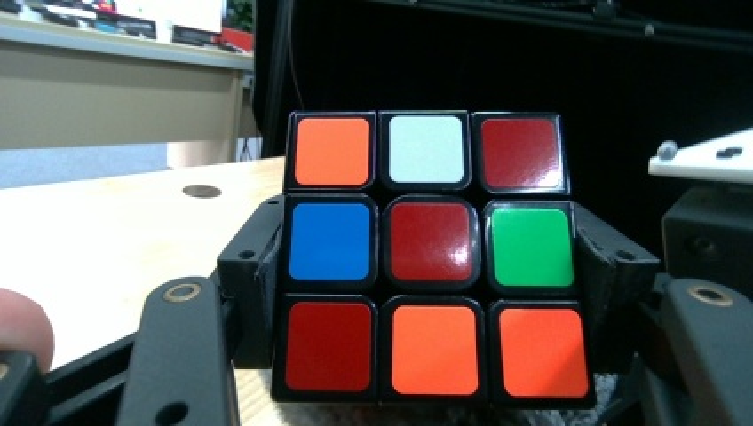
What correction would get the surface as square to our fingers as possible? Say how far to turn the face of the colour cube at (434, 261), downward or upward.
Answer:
Turn it 31 degrees downward.
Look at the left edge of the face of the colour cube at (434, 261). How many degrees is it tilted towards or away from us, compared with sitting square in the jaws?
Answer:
2 degrees away from us.
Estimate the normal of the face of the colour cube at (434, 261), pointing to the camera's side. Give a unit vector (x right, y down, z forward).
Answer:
[-0.04, -0.23, -0.97]
